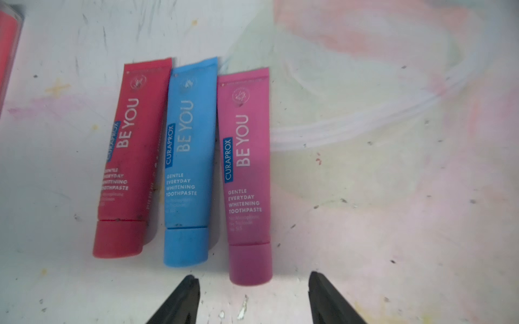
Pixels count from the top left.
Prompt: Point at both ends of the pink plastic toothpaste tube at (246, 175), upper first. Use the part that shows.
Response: (242, 68) and (249, 285)

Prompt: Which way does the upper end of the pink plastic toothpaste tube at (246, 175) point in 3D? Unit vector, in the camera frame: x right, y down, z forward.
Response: (-0.05, -0.94, 0.33)

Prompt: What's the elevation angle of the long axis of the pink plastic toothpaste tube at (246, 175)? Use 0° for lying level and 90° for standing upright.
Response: 8 degrees.

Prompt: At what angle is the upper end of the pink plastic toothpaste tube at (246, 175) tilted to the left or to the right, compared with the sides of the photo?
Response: Left by 2 degrees.

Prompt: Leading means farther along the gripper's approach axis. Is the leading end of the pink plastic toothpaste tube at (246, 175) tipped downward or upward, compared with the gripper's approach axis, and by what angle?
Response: Up by 47 degrees.

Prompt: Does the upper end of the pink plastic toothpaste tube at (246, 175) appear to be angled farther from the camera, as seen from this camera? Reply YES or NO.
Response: YES

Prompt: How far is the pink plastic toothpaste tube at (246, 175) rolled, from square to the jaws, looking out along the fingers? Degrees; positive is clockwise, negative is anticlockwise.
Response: -3

